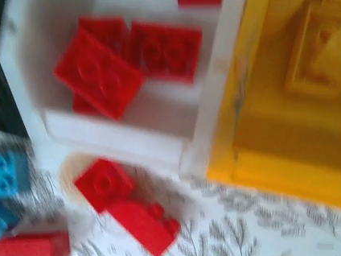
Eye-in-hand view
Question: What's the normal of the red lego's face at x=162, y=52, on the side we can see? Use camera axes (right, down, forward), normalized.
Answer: x=-0.11, y=0.03, z=-0.99

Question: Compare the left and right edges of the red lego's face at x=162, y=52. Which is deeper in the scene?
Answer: Left

